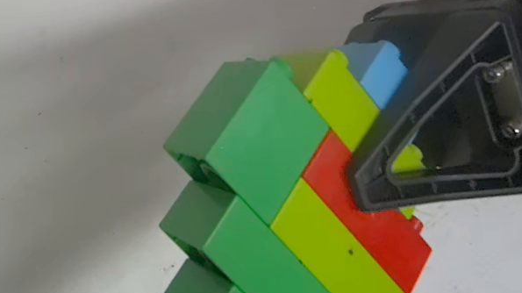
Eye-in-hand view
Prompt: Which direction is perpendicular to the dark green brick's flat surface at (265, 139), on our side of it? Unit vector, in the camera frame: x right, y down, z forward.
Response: (0.54, 0.10, -0.84)

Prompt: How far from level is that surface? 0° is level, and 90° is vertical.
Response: 30 degrees

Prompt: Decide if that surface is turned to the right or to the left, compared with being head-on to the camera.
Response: right

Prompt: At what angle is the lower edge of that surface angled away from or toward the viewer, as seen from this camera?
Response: away by 6 degrees

